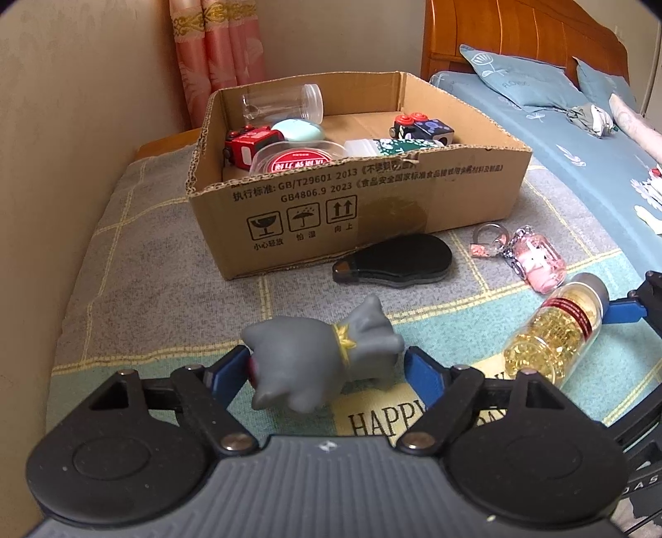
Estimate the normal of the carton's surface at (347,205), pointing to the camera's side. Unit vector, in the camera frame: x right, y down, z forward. (0.28, 0.73, -0.63)
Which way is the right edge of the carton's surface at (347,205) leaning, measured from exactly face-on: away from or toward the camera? Away
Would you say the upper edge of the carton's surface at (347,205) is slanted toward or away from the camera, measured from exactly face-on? Toward
